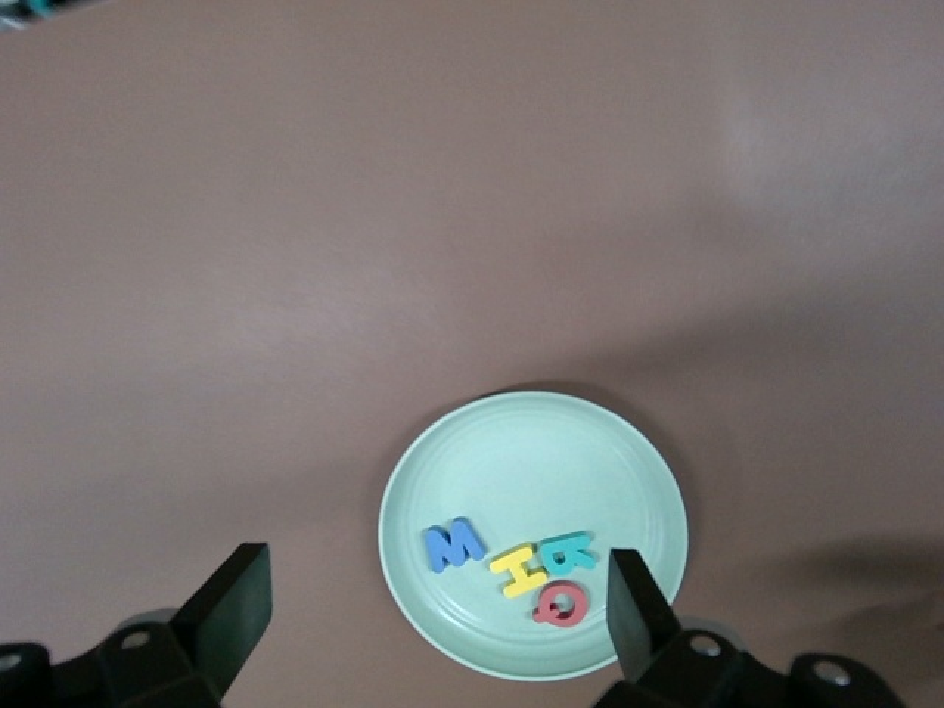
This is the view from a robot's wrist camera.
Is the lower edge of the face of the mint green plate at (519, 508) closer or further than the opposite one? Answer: further
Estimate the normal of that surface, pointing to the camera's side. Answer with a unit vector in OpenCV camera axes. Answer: [-0.06, 0.13, -0.99]
